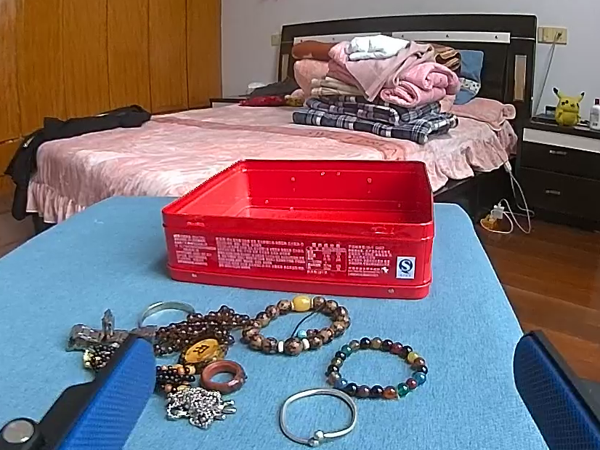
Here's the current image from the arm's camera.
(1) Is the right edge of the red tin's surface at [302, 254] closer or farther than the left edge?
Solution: Closer
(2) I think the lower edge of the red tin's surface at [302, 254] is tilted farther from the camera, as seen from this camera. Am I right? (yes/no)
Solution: Yes
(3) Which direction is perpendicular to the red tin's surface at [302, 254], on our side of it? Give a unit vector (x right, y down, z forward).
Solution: x=-0.23, y=0.32, z=-0.92
